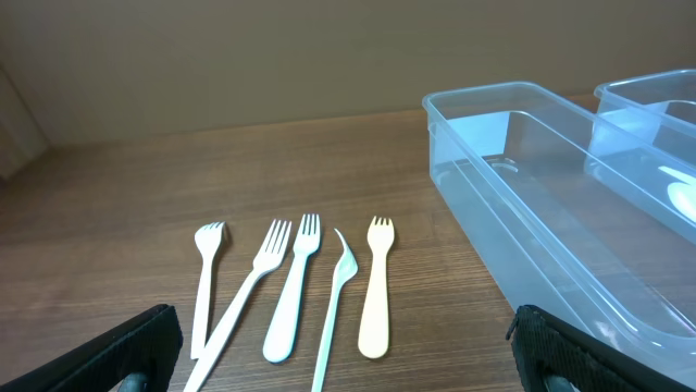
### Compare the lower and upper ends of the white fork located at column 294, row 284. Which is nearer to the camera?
Lower

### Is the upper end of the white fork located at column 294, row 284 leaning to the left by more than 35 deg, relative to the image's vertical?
No

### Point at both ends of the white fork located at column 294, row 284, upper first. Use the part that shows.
column 313, row 214 and column 273, row 362

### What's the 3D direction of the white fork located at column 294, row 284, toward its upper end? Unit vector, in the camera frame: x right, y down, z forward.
x=0.10, y=-0.59, z=0.80

